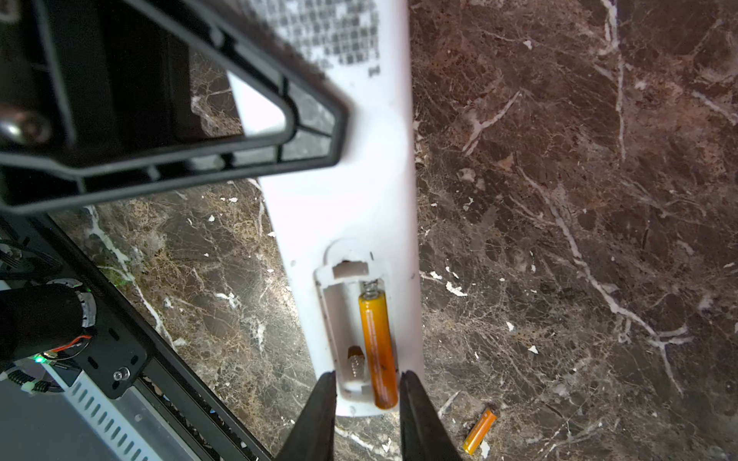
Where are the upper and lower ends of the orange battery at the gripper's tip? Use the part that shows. (370, 285) and (389, 408)
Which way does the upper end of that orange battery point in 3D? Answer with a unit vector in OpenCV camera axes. x=-0.15, y=-0.97, z=-0.20
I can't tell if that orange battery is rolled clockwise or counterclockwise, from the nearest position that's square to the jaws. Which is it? counterclockwise
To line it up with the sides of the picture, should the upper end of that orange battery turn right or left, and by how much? turn it 9 degrees right
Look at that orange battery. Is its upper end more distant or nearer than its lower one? nearer
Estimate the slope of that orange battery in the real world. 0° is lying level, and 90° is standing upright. 13 degrees
